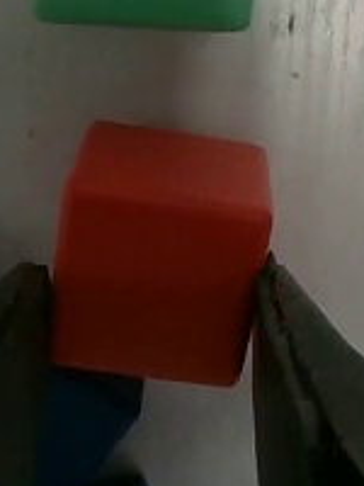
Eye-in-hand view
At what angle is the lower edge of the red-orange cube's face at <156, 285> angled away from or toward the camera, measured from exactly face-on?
away from the camera by 25 deg

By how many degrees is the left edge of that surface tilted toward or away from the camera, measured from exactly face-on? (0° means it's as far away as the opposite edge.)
away from the camera by 4 deg

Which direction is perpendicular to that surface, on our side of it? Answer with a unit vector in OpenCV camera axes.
x=-0.04, y=0.39, z=-0.92

